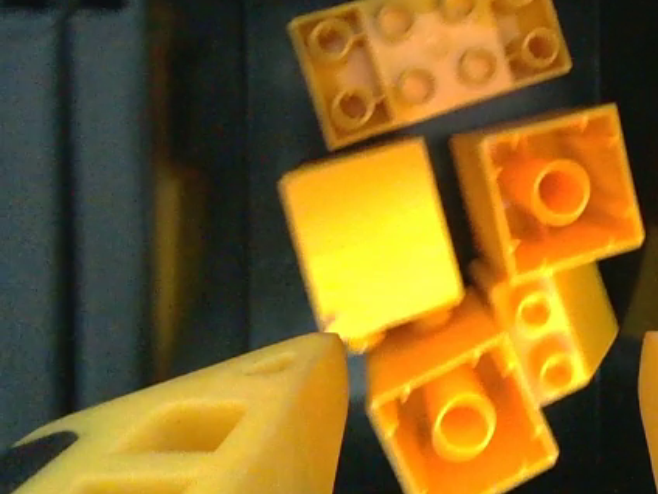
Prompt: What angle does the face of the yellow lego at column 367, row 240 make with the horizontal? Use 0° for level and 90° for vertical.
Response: 2°

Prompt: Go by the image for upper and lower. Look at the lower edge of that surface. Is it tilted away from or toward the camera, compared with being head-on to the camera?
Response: away

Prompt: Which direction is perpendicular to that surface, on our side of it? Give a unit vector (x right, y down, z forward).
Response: x=-0.03, y=0.19, z=-0.98

